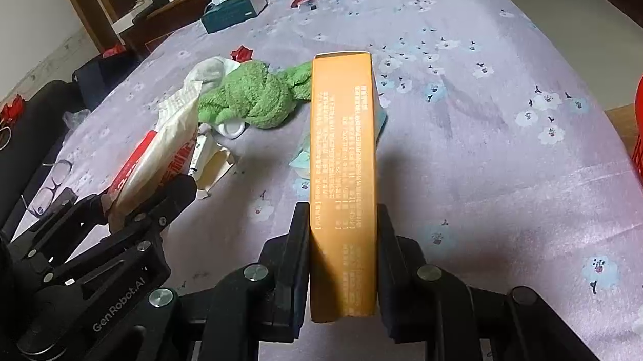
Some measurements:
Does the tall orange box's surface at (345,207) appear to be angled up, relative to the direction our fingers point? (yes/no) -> Yes
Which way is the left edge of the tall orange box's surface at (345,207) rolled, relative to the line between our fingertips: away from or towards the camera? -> Away
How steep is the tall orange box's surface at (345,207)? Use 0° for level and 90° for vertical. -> 32 deg
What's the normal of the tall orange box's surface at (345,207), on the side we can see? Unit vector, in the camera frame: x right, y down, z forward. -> x=-0.20, y=-0.20, z=-0.96
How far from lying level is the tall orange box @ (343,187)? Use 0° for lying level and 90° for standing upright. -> 30 deg
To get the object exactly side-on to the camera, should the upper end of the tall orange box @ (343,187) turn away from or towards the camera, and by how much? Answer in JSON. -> {"turn": "towards", "degrees": 12}
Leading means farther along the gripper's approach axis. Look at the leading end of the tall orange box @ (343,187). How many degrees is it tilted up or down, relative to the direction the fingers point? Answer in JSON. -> {"direction": "up", "degrees": 55}
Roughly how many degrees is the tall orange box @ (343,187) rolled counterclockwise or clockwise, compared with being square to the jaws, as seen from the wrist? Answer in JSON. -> {"direction": "none", "degrees": 0}
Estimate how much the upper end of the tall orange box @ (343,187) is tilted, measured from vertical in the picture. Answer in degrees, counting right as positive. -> 0
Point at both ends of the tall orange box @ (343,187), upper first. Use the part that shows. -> (342,52) and (343,322)
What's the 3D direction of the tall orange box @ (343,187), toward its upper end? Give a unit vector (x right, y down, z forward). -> x=0.01, y=-0.98, z=0.19
